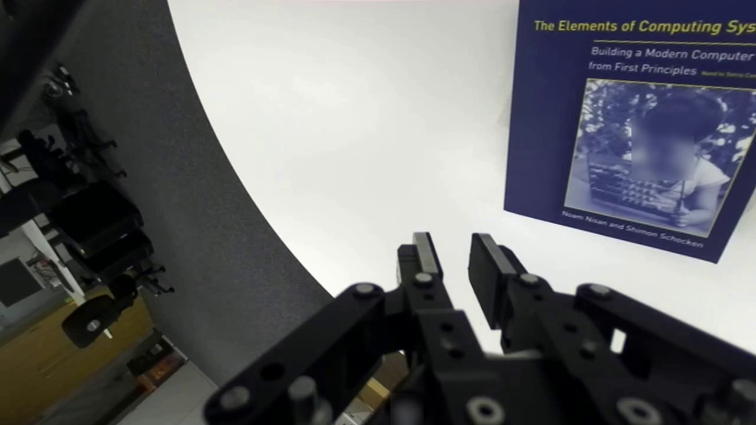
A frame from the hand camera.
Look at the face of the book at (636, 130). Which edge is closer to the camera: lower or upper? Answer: Upper.
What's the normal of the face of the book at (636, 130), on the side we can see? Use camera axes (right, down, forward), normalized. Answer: (-0.56, 0.54, -0.62)
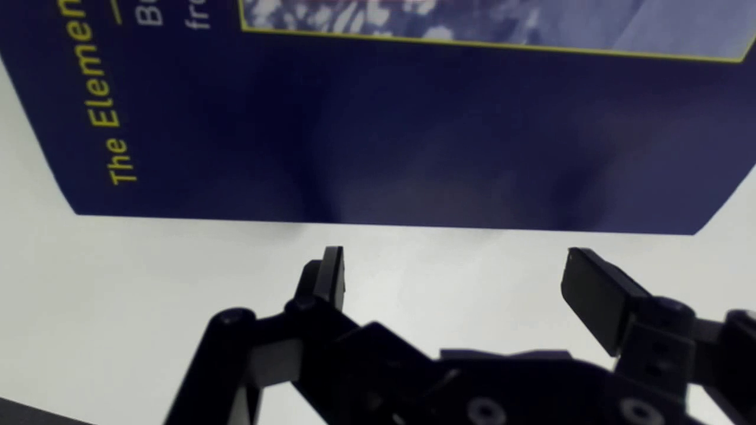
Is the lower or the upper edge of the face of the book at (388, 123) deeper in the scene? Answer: Lower.
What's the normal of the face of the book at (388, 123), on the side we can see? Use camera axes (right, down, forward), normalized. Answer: (0.03, 0.63, -0.77)
